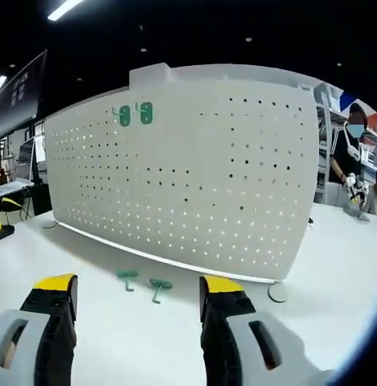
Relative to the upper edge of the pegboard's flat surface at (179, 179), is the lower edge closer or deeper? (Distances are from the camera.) Deeper
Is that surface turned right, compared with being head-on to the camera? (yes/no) No
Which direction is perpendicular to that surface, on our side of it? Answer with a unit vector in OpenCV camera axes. x=-0.25, y=0.23, z=-0.94
